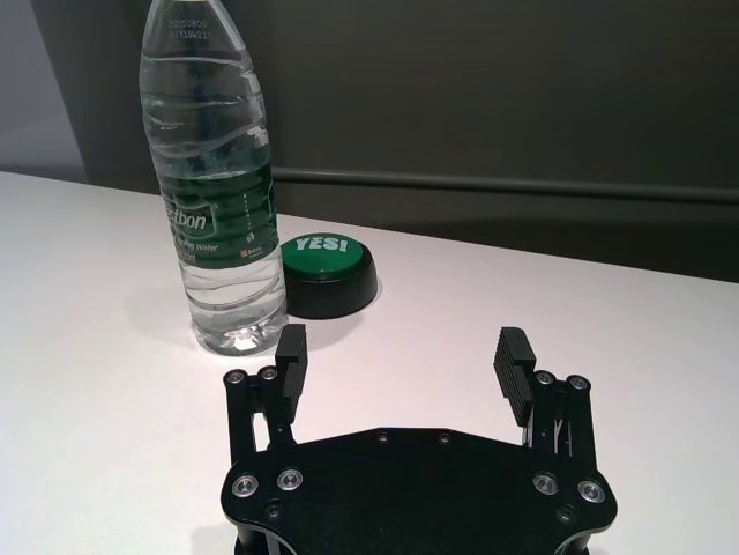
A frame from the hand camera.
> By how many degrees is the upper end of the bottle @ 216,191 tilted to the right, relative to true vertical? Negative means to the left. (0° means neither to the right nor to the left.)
1
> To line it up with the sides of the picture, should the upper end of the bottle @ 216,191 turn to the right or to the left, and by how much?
Turn it right by 9 degrees
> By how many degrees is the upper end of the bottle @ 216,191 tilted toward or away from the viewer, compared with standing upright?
Toward by 5 degrees
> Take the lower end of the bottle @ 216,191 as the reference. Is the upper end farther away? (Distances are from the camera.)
No
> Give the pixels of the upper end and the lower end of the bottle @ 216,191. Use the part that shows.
187,0 and 242,354
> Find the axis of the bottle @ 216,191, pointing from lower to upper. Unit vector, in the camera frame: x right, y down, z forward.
(0.05, -0.82, -0.58)
